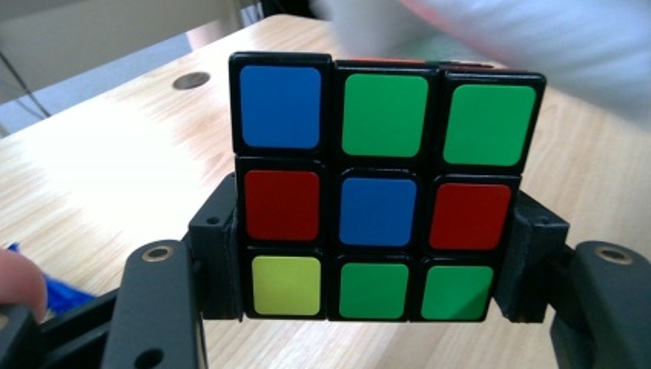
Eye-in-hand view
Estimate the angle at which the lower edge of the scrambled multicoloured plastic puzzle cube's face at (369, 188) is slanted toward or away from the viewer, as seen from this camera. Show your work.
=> Normal (right, down, forward): [0.00, 0.30, -0.95]
Result: Away by 18 deg
